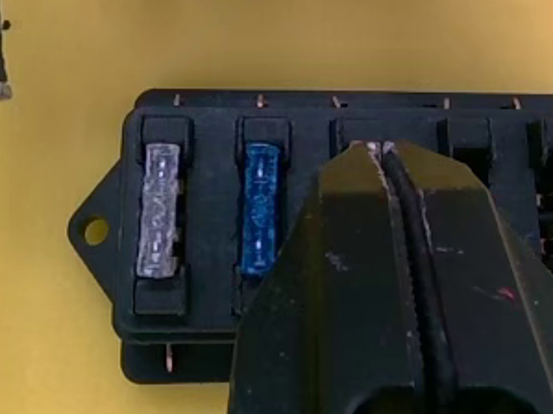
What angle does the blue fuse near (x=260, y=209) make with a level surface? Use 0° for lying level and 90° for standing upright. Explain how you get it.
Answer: Ends: upper (x=263, y=143); lower (x=258, y=276)
Axis, lower to upper (right, down, forward): [0.03, -0.99, 0.11]
Up: [0.05, -0.11, -0.99]
Result: 0 degrees.
